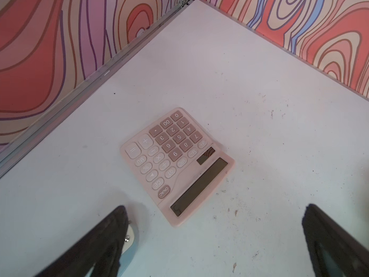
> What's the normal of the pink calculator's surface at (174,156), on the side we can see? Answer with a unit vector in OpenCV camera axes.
(-0.01, -0.45, -0.89)
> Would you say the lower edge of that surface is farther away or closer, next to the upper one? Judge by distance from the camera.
Closer.
